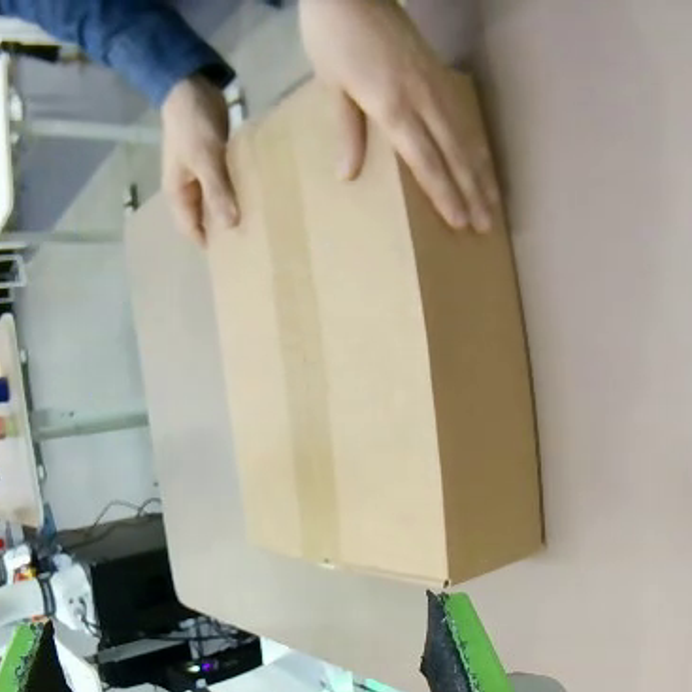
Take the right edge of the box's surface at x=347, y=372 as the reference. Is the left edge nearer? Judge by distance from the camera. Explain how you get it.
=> Normal (right, down, forward): (-0.77, 0.06, -0.63)
Result: No
